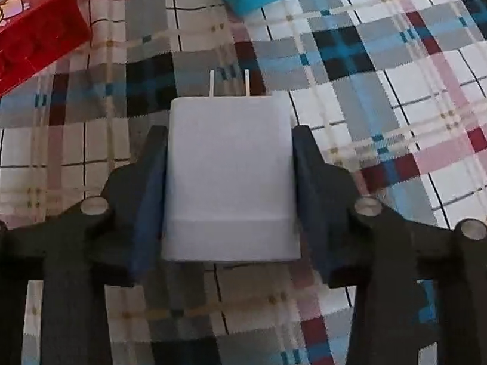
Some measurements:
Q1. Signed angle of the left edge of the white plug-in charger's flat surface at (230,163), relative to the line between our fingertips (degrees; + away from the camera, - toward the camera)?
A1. 0

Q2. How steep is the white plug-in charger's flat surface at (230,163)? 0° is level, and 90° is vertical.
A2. 4°

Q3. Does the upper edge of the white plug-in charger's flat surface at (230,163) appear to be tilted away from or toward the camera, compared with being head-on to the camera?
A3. Away

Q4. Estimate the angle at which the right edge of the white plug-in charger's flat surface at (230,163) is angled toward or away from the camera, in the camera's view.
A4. 1° away

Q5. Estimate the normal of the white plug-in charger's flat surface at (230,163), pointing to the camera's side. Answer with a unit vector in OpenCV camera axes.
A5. [0.05, -0.25, -0.97]

